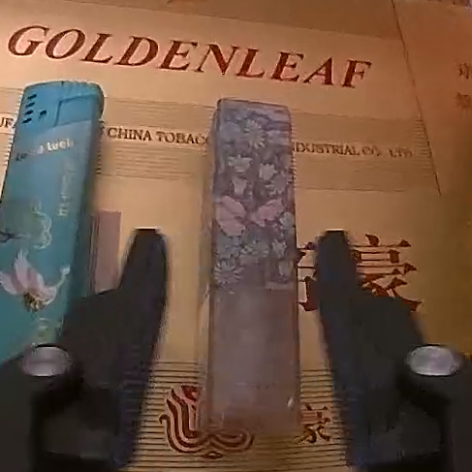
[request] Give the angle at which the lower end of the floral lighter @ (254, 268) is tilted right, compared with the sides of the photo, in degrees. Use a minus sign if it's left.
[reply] -1
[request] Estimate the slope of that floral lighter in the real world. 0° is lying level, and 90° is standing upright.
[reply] 1 deg
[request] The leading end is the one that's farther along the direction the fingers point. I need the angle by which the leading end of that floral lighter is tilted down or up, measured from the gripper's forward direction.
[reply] up by 39 deg
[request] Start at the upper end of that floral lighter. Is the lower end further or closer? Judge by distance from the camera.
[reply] closer
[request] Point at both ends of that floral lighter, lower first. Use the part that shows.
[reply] (252, 435) and (256, 99)
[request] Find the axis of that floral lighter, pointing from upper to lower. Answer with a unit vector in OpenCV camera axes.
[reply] x=-0.02, y=0.93, z=-0.38
